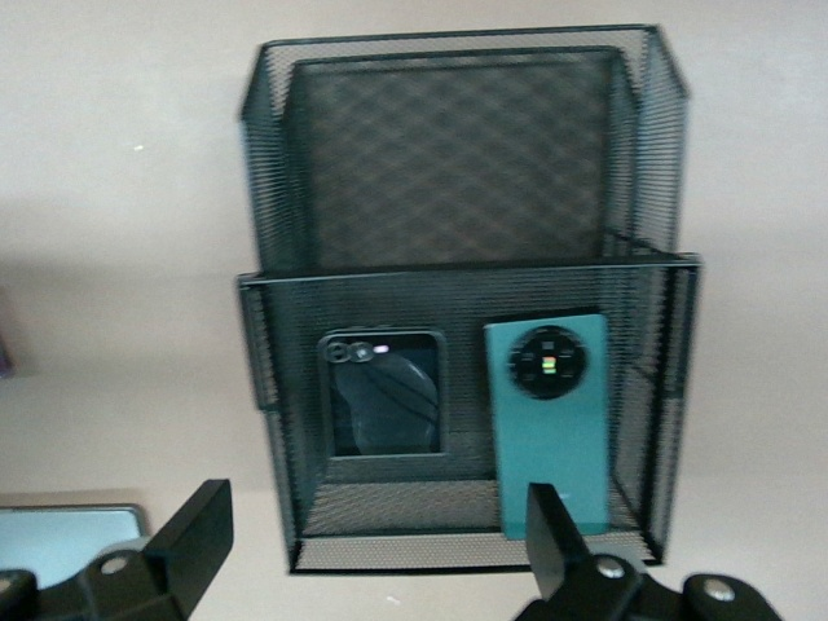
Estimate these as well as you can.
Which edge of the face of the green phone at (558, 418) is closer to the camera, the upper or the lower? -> The upper edge
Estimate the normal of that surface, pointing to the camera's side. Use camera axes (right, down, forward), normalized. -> x=-0.03, y=0.30, z=-0.95
